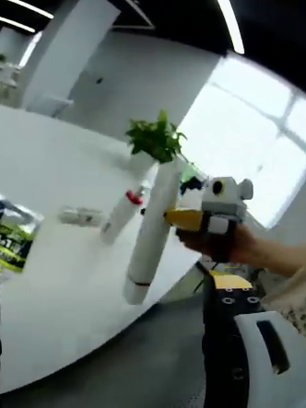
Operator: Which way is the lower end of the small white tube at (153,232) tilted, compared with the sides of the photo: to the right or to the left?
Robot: left
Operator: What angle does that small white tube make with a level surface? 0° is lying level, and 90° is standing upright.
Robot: 62°
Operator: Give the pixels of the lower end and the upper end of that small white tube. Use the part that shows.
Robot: (128,303) and (171,158)
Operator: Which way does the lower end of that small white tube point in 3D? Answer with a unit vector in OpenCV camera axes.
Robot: [-0.25, 0.97, 0.05]
